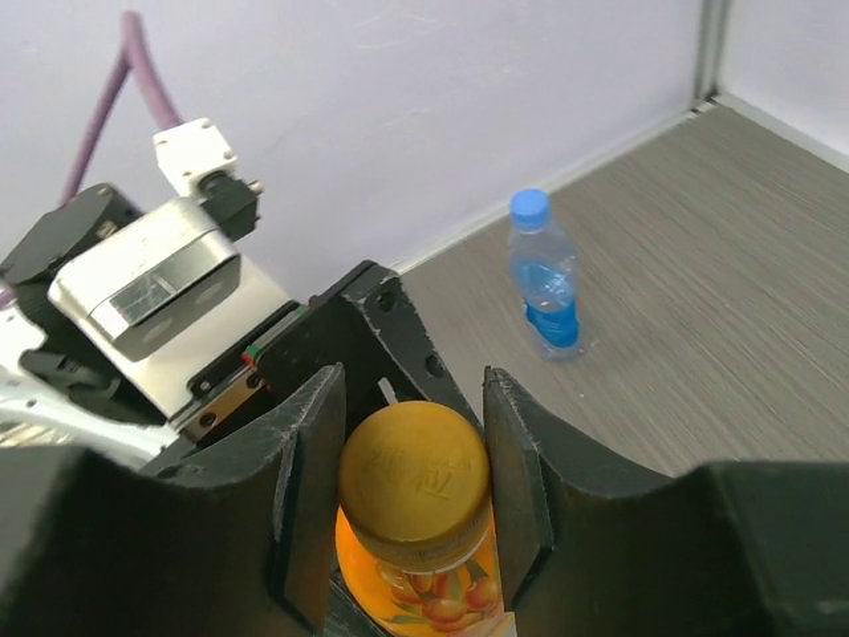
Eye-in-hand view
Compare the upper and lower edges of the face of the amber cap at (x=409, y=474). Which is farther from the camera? upper
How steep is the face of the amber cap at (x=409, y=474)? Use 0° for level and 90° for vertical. 13 degrees
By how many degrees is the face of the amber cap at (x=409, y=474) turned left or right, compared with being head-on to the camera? left by 8 degrees
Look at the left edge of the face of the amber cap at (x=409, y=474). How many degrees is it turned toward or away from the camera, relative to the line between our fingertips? away by 6 degrees
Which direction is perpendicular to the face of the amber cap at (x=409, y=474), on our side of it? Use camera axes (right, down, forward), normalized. [-0.10, -0.55, -0.83]
